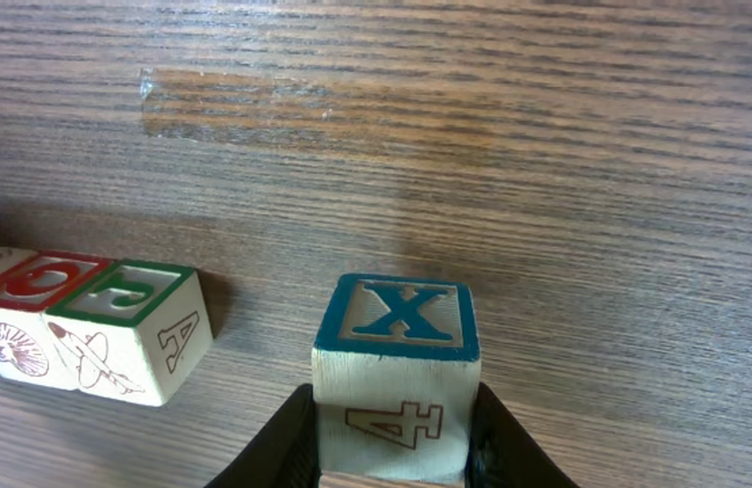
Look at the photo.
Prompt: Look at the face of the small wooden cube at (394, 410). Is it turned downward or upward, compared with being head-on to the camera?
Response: down

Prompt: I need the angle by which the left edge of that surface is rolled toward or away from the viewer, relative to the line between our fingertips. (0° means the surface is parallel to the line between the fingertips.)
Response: 5° away

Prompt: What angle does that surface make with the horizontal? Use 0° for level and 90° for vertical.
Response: 9°

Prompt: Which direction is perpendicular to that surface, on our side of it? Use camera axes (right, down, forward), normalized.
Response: (-0.13, 0.38, -0.92)

